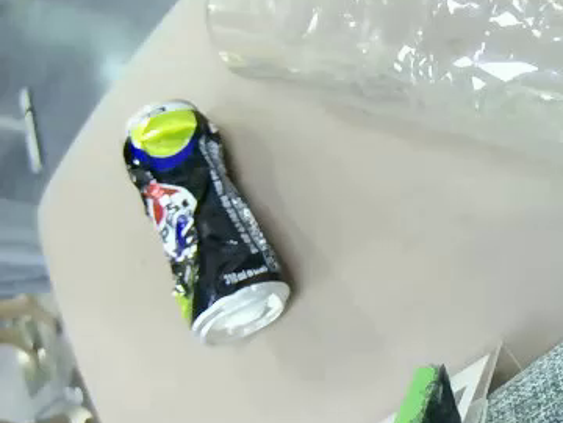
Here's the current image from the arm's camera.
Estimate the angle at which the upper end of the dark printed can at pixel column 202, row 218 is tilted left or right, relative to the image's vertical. 23 deg left
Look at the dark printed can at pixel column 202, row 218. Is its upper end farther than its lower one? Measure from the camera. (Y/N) Y
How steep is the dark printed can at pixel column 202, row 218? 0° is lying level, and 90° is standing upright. 1 deg
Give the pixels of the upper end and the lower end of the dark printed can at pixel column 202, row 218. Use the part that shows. column 158, row 101 and column 254, row 331
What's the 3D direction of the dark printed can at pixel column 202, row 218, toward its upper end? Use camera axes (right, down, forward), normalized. x=-0.41, y=-0.78, z=0.47
